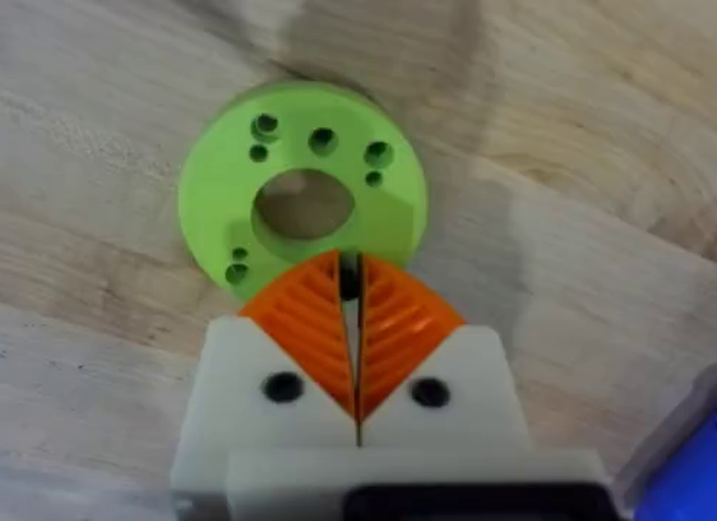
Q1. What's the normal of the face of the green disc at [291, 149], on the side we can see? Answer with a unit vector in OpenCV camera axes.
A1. x=0.08, y=0.50, z=-0.86

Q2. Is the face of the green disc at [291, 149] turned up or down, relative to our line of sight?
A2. Down

